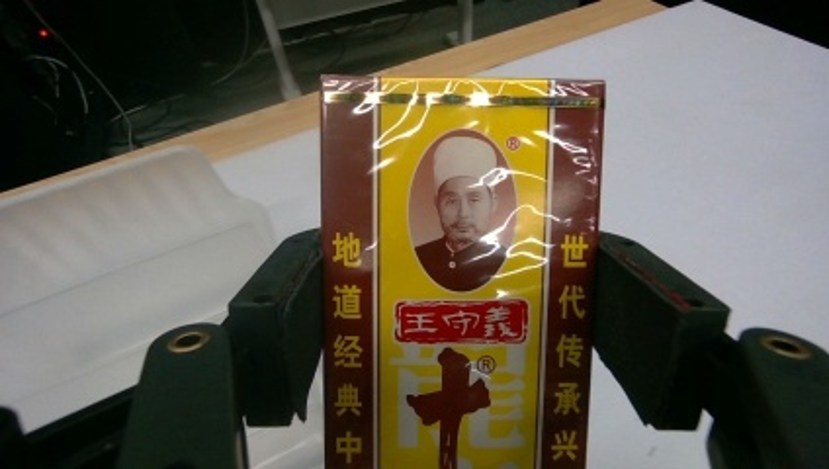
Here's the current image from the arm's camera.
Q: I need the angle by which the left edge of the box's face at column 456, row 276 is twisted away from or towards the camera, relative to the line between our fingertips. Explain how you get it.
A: Normal (right, down, forward): (0.00, 0.11, -0.99)
Line between the fingertips: (1.00, 0.01, 0.00)
Result: 0 deg
